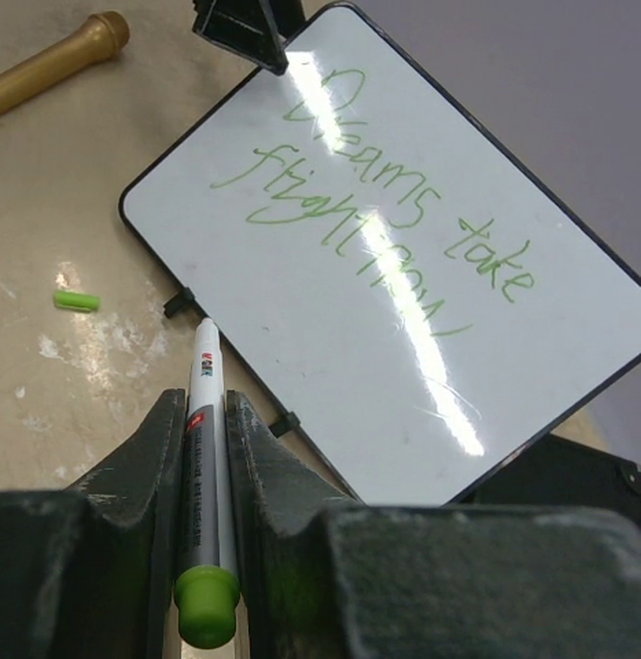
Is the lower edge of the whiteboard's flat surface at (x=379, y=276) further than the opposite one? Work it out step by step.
Normal (right, down, forward): x=-0.01, y=-0.08, z=-1.00
Result: no
